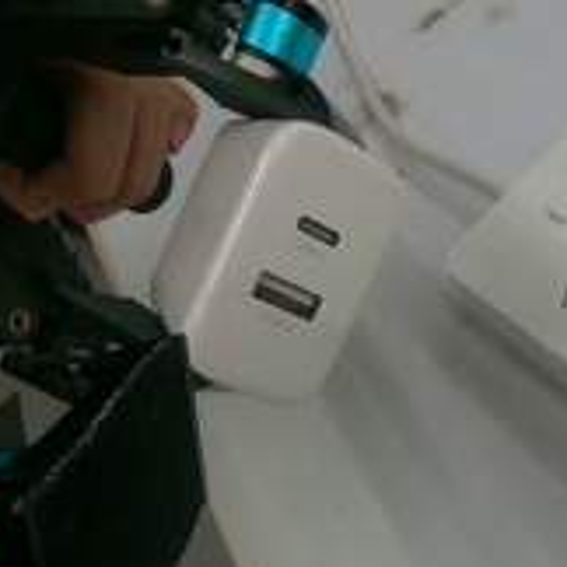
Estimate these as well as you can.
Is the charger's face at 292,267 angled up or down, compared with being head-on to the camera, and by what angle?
6° down.
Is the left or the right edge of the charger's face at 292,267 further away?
The right edge.
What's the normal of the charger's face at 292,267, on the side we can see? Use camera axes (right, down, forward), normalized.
(0.14, 0.13, -0.98)
